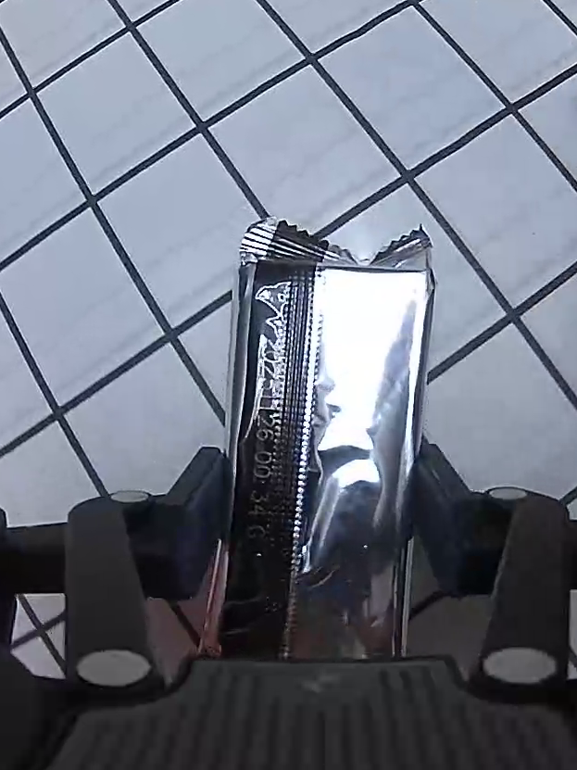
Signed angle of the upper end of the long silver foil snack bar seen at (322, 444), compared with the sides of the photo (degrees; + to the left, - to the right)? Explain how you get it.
Ends: upper (335, 224); lower (308, 663)
Result: -3
